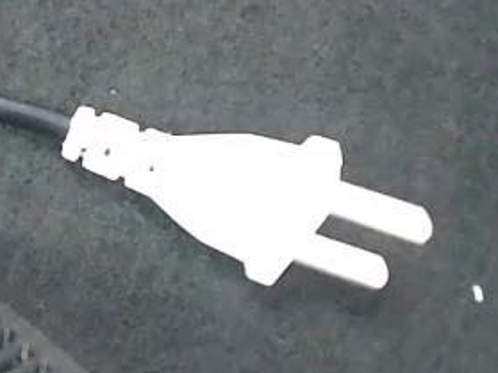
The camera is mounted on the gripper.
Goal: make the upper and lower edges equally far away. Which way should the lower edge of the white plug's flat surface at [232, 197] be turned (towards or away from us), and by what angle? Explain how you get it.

Normal (right, down, forward): x=0.29, y=0.03, z=-0.96
Result: Turn it 3 degrees towards us.

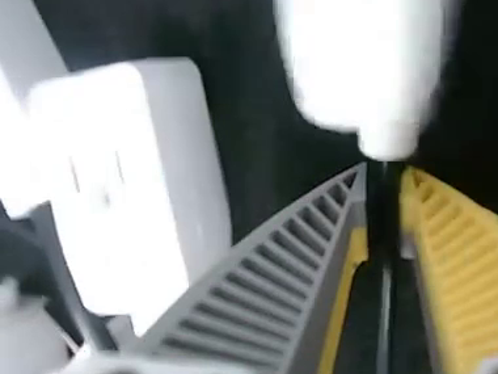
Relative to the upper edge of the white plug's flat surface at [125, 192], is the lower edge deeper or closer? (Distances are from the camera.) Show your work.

Normal (right, down, forward): x=-0.51, y=0.33, z=-0.79
Result: Deeper.

